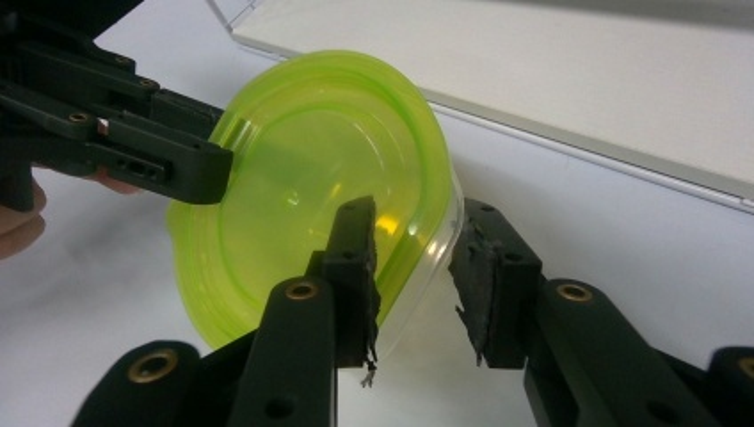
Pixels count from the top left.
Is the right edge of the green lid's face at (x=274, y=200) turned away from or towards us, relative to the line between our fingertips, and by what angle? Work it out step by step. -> Normal (right, down, forward): [-0.18, -0.06, -0.98]
Line between the fingertips: [1.00, 0.01, 0.01]
Result: Towards by 11 degrees.
